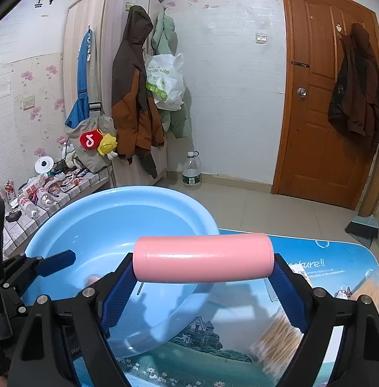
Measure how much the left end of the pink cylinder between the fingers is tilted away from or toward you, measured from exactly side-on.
0°
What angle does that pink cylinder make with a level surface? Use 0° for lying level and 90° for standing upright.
2°
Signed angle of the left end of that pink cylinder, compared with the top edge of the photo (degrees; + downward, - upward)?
2
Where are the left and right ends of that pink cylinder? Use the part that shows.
(132,259) and (273,255)
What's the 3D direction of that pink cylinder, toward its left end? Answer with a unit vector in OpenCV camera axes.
x=-1.00, y=0.03, z=0.06
